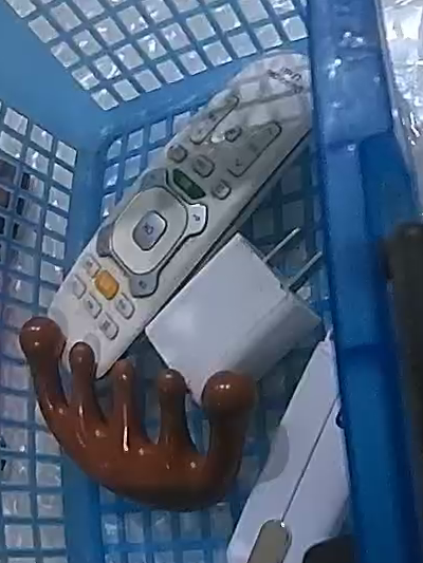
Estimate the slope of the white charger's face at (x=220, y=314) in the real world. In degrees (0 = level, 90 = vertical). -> 3°
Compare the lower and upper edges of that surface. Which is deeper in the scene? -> Upper
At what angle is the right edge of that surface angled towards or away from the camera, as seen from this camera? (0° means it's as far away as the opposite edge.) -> Towards by 26°
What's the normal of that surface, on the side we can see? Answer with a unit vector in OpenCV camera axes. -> (-0.43, -0.29, -0.85)
